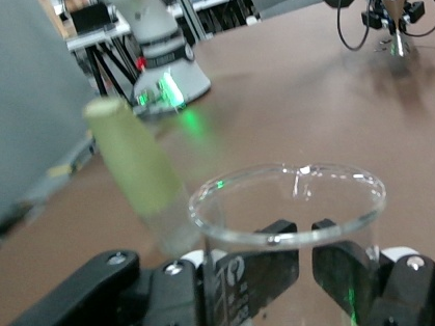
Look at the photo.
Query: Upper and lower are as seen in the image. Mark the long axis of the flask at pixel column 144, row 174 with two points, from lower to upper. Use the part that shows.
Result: column 187, row 251 and column 101, row 96
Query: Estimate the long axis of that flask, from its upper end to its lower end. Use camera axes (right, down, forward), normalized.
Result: x=0.40, y=0.81, z=0.43
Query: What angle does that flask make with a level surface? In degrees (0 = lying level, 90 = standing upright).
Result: 87 degrees
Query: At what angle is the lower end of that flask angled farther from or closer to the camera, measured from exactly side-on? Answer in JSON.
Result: {"direction": "farther", "degrees": 23}
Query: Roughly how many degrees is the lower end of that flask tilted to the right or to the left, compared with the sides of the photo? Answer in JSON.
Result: {"direction": "right", "degrees": 29}
